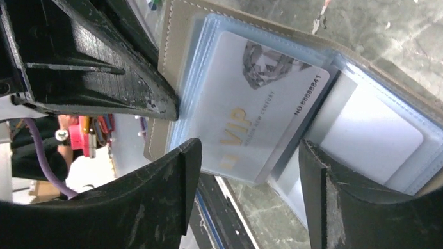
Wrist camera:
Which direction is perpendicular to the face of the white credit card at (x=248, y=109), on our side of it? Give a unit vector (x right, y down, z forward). [-0.14, 0.59, -0.80]
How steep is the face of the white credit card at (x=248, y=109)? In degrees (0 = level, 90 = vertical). 56 deg.
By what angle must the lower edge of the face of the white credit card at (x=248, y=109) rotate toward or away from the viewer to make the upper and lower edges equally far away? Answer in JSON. {"turn": "toward", "degrees": 33}
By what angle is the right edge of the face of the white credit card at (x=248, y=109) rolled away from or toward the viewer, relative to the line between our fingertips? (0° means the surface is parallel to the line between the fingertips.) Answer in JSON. {"direction": "toward", "degrees": 1}
